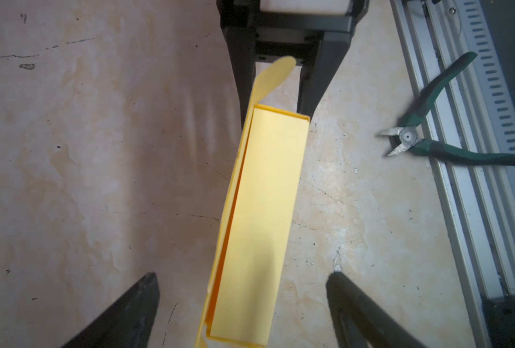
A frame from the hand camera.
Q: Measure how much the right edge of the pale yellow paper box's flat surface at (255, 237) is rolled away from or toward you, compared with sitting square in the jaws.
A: Away by 2°
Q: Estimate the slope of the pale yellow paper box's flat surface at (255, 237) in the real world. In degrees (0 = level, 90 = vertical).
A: 8°
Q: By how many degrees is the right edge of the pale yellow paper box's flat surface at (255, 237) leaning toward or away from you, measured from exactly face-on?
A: Away by 6°
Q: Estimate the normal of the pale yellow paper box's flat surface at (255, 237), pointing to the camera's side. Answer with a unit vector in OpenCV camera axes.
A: x=0.11, y=0.01, z=-0.99
